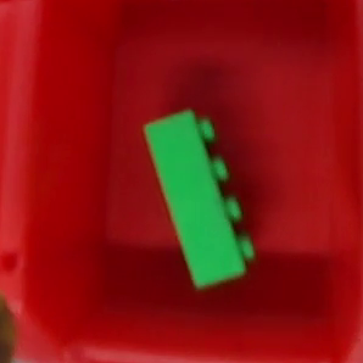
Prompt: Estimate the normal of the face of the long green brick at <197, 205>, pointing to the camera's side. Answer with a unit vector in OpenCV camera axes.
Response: x=-0.17, y=-0.01, z=-0.99

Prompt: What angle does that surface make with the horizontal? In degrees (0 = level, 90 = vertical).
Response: 2 deg

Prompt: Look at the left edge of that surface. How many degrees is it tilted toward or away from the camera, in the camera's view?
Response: 8 deg away

